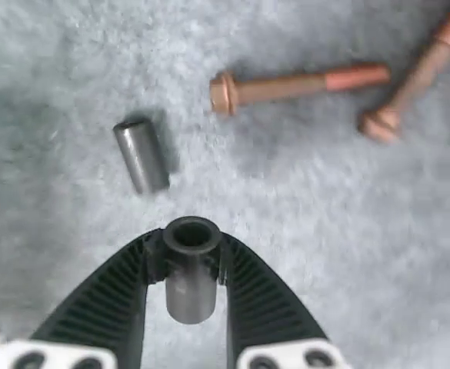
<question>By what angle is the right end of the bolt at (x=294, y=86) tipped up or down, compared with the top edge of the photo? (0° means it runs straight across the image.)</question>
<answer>8° up</answer>
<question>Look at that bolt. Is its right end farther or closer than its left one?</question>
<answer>farther</answer>
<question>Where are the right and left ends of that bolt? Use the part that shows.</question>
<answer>(x=389, y=73) and (x=210, y=97)</answer>
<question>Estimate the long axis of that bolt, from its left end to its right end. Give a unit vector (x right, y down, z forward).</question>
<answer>x=0.98, y=-0.15, z=0.10</answer>
